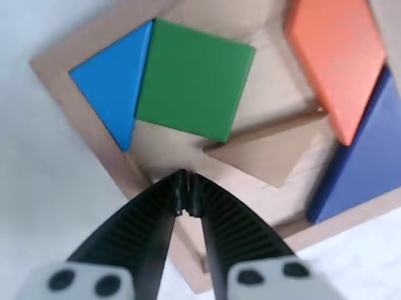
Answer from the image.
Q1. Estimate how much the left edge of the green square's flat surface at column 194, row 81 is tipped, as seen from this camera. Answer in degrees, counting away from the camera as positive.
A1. 2

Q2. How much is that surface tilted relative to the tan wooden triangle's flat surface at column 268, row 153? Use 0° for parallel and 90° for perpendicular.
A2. 5°

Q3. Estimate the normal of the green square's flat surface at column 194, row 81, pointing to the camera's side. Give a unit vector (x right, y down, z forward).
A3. [-0.01, 0.34, -0.94]

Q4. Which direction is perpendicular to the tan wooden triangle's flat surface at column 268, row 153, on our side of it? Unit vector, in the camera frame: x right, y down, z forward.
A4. [0.02, 0.41, -0.91]

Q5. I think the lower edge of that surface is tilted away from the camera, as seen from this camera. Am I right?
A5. yes

